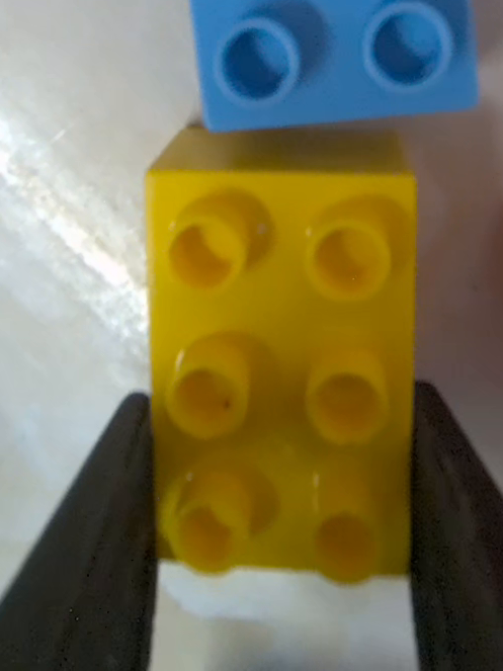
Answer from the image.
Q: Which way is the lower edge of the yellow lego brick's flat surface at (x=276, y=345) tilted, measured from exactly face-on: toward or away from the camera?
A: Away from the camera.
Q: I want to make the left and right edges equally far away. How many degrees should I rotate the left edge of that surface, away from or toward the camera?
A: Turn it toward the camera by 4 degrees.
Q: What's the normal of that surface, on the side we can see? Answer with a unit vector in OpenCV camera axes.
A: [-0.10, 0.41, -0.91]
